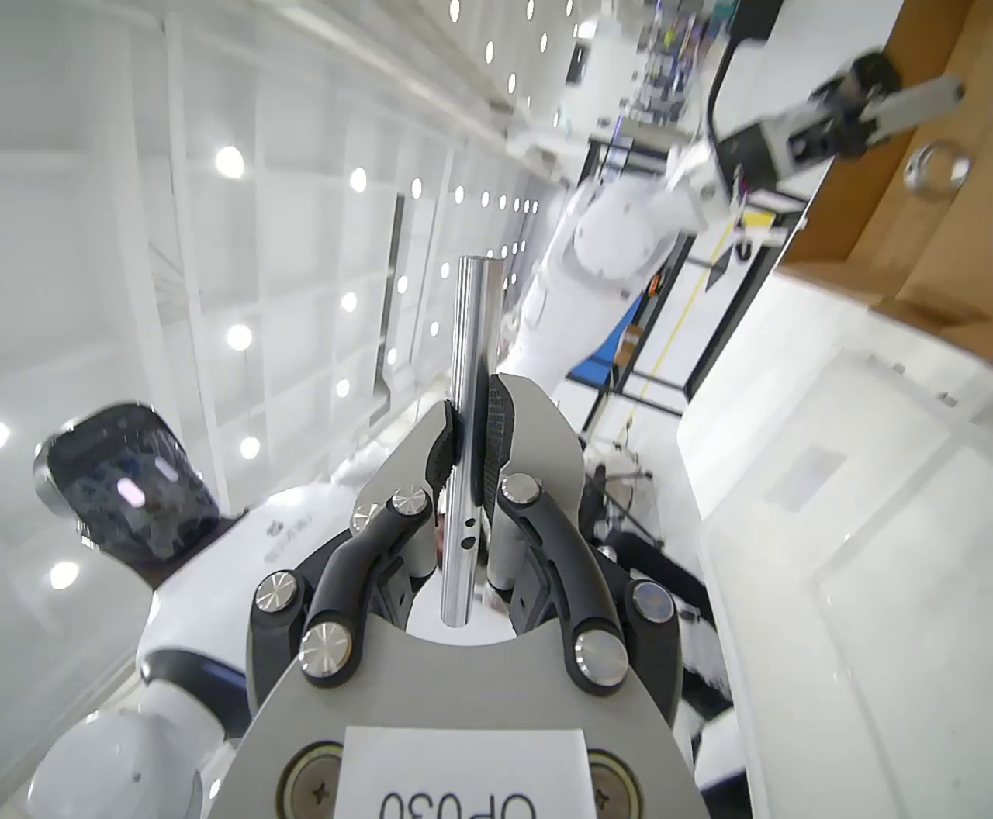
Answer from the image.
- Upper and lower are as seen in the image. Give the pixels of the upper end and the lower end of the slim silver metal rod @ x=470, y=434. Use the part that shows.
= x=483, y=257 and x=455, y=627
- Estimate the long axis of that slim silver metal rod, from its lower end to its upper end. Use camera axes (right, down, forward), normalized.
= [0.09, -0.95, -0.31]
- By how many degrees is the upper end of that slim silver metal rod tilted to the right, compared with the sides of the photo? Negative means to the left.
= 4
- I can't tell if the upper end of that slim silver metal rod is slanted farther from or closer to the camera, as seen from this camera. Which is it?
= closer
